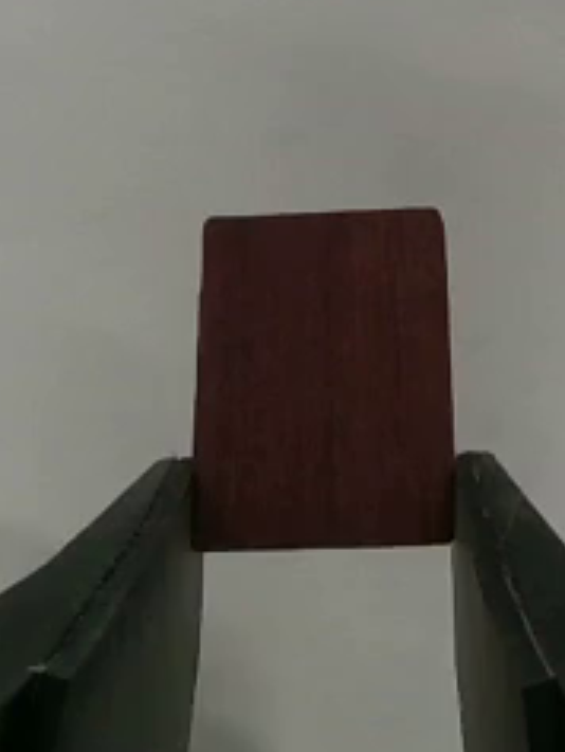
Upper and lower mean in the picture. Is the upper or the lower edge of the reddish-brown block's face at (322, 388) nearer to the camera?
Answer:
lower
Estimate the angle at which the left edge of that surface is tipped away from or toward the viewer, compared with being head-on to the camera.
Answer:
8 deg away
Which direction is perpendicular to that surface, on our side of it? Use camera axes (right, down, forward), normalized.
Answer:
(-0.16, -0.32, -0.93)
